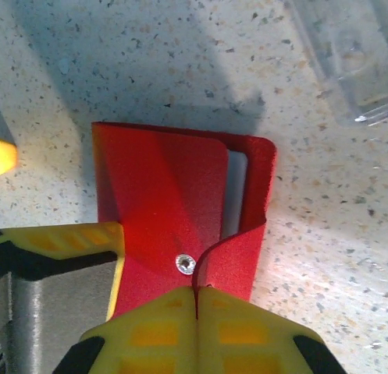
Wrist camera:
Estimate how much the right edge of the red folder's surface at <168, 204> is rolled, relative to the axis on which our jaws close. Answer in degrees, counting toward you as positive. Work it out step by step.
Normal (right, down, forward): x=-0.48, y=0.22, z=-0.85
Line between the fingertips: x=1.00, y=-0.01, z=-0.01
Result: 28

